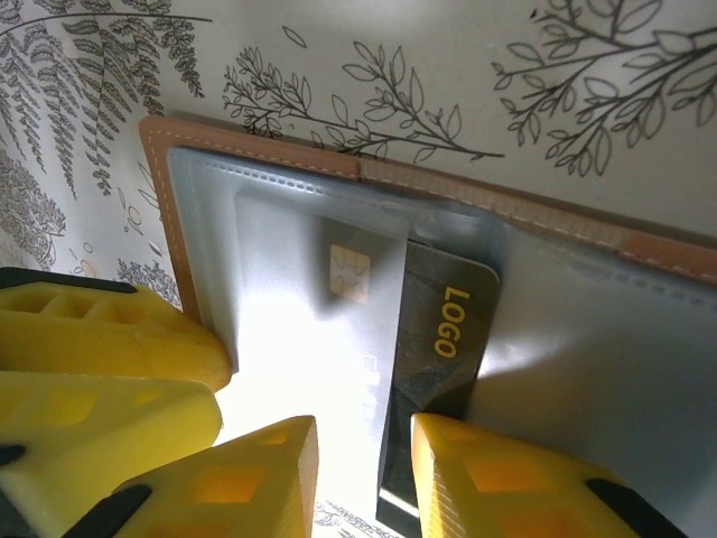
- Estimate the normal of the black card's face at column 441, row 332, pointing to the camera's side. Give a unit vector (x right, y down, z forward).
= (-0.53, 0.41, -0.74)
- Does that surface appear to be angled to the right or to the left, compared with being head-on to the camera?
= To the left
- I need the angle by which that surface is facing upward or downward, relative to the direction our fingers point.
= Downward by 4°
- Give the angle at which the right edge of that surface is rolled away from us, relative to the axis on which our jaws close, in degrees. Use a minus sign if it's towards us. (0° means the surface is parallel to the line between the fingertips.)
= -32
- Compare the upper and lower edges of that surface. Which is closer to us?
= The upper edge
